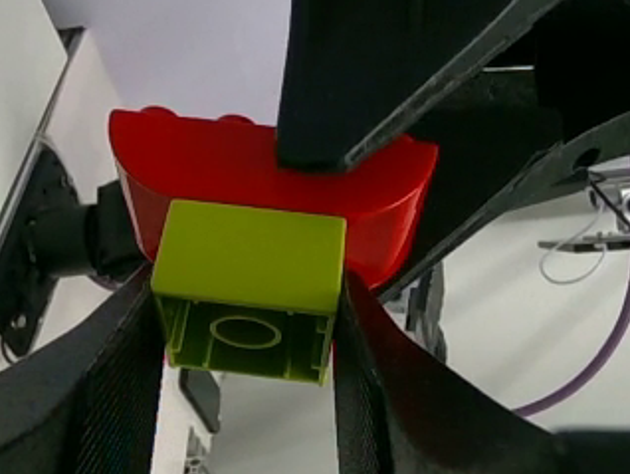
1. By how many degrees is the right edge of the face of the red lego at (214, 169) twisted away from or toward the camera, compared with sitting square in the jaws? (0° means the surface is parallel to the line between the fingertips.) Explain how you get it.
Normal (right, down, forward): [0.01, -0.45, -0.89]
Line between the fingertips: [1.00, 0.01, 0.04]
Result: 2 degrees toward
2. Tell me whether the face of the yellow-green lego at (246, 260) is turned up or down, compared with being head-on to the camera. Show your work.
Normal (right, down, forward): [0.05, -0.46, -0.89]
Result: up
